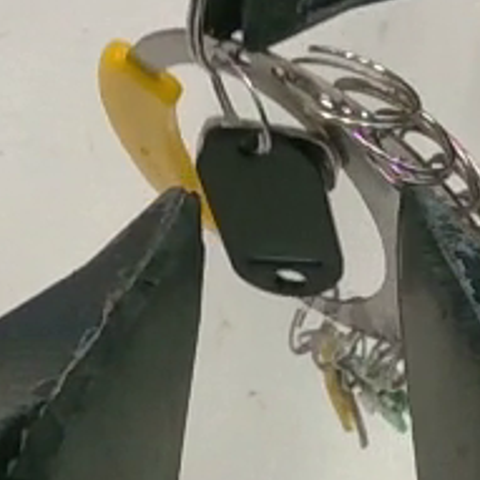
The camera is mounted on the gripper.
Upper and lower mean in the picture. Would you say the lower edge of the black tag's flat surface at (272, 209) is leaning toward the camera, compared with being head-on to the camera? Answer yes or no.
No.

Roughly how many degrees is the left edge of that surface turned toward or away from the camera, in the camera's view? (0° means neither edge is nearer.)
3° away.

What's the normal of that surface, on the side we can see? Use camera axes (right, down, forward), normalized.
(-0.07, 0.64, -0.77)

